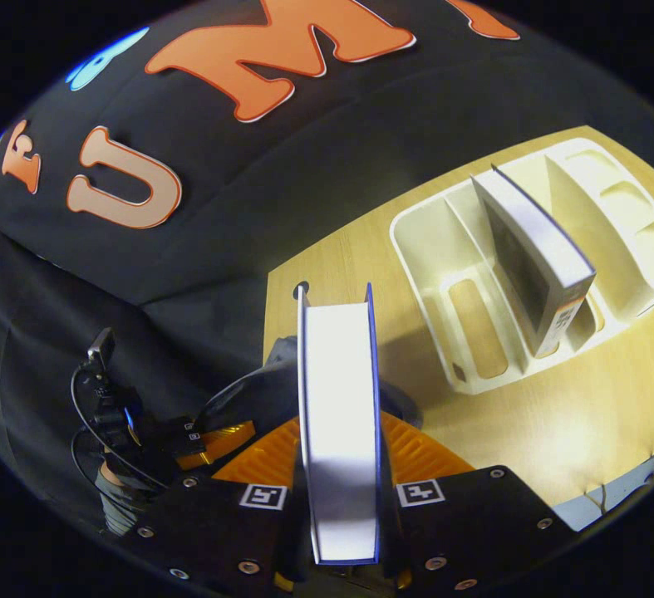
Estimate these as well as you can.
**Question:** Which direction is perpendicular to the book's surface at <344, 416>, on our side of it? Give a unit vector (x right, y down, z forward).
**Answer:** [-0.07, -0.41, -0.91]

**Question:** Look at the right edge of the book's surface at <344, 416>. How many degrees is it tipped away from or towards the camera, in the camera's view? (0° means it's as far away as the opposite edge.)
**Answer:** 0°

